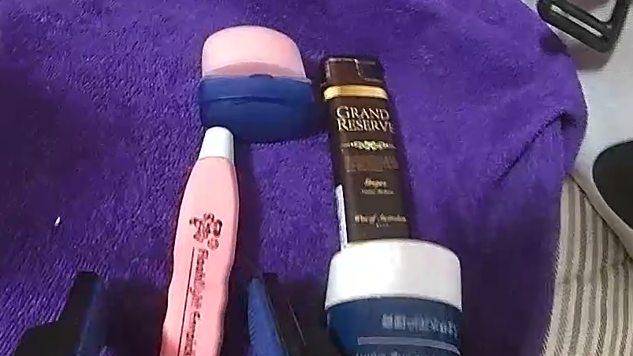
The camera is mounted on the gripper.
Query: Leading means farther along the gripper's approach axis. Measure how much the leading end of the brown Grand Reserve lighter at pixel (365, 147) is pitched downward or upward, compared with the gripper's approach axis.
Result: Up by 45°.
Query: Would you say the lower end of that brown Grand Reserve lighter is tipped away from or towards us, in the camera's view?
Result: Towards.
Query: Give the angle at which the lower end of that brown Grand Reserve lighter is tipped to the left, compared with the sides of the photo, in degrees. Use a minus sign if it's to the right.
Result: -9
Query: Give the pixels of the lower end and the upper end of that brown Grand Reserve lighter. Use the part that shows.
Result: (377, 242) and (348, 53)
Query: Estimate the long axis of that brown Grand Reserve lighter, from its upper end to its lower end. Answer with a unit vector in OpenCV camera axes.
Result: [0.07, 0.88, -0.47]
